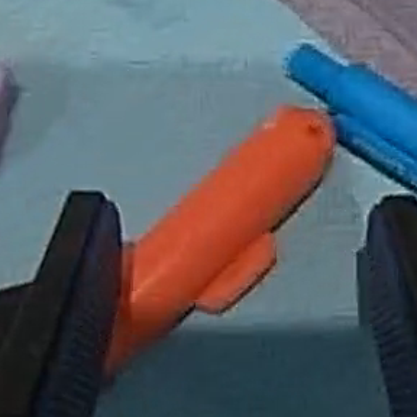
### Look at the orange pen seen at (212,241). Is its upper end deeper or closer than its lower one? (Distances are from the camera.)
Deeper.

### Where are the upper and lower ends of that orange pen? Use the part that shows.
(328,116) and (95,363)

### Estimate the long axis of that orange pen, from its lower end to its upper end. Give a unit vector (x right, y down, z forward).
x=0.67, y=-0.72, z=0.18

